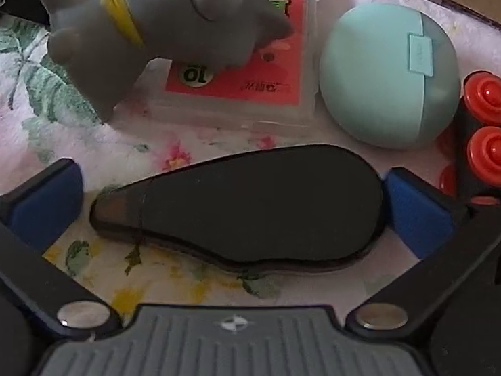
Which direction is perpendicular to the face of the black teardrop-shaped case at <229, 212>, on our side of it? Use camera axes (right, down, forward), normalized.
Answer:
x=-0.02, y=0.05, z=-1.00
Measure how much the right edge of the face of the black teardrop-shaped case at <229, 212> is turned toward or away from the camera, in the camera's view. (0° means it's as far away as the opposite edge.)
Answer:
Toward by 4°
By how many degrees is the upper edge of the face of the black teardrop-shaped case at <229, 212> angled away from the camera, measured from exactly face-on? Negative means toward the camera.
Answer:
-6
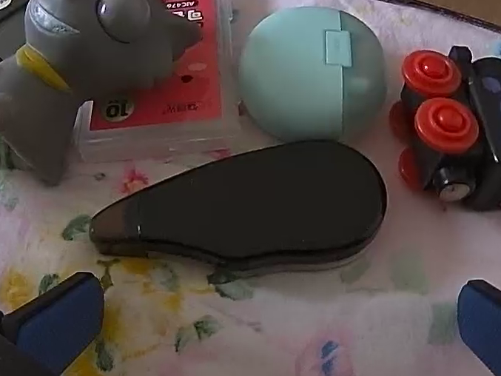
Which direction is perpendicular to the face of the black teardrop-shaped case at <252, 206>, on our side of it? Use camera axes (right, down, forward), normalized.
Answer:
x=-0.05, y=-0.53, z=-0.85
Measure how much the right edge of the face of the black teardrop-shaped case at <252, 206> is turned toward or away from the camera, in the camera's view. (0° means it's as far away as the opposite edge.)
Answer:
Toward by 3°
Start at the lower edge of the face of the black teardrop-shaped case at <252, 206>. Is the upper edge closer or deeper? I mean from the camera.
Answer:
Deeper
